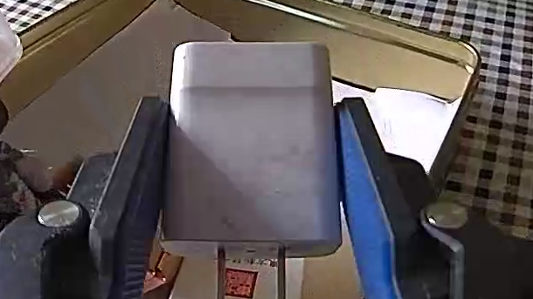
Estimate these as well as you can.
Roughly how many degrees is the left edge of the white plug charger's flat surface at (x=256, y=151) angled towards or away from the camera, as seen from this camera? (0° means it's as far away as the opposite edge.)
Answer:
Away by 2°.
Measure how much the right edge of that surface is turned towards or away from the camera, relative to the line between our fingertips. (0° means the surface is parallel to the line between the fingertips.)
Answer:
Towards by 3°.
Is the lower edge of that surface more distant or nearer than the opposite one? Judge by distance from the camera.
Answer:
Nearer.
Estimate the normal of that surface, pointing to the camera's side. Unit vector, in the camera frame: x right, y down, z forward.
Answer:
x=-0.01, y=-0.29, z=-0.96
